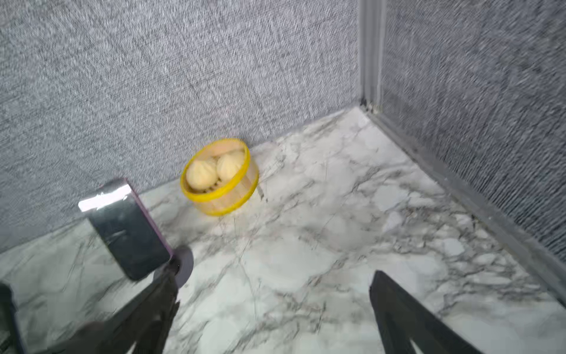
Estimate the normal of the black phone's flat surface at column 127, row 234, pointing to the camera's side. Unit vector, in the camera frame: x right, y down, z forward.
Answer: [0.27, 0.06, -0.96]
